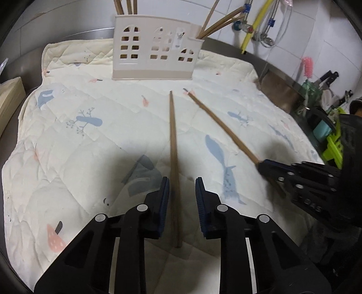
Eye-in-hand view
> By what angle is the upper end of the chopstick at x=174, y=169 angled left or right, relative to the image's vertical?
2 deg left
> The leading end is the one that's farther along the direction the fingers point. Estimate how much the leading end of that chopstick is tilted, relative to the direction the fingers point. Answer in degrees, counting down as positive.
-35
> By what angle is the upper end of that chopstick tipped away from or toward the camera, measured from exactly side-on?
43 deg away
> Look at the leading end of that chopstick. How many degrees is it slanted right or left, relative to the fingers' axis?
4 deg left
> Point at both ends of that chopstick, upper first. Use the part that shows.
x=172, y=91 and x=178, y=247
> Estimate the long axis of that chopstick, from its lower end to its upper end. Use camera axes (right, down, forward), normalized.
x=-0.06, y=-0.77, z=0.63
